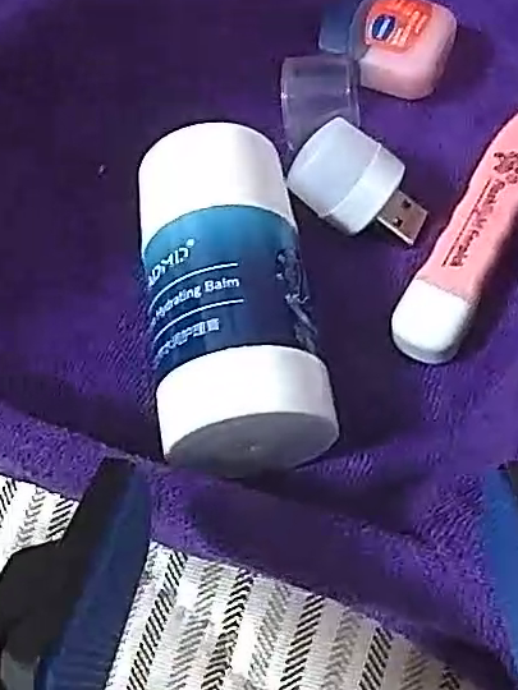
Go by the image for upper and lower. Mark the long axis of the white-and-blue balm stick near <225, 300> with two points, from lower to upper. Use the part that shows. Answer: <252, 476> and <200, 123>
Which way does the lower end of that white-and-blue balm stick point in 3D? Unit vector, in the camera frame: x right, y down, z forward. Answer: x=0.15, y=0.88, z=-0.46
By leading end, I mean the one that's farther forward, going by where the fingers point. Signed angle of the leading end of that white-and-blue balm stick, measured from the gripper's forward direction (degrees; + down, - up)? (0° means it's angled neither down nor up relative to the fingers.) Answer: -44
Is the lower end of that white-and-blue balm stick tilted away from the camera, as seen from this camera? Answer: No.
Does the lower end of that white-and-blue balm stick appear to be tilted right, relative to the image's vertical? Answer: Yes.
